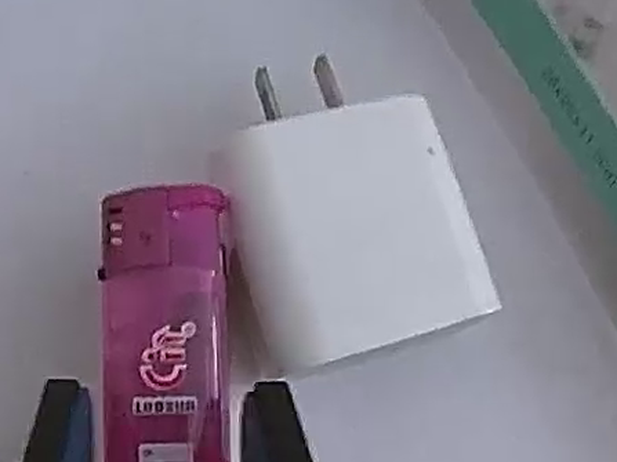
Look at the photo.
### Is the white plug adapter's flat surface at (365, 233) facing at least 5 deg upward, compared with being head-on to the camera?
yep

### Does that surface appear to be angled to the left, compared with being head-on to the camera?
nope

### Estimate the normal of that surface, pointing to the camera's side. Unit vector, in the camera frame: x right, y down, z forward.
(0.20, -0.28, -0.94)

